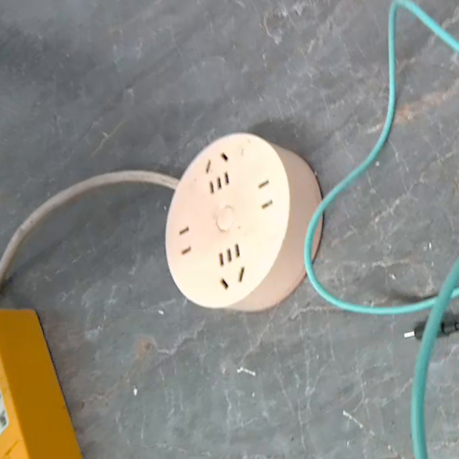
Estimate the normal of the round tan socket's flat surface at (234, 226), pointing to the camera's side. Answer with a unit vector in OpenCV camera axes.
(-0.75, -0.19, -0.63)
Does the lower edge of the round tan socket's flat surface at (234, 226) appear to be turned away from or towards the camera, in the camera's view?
towards
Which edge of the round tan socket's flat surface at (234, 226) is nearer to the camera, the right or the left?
right
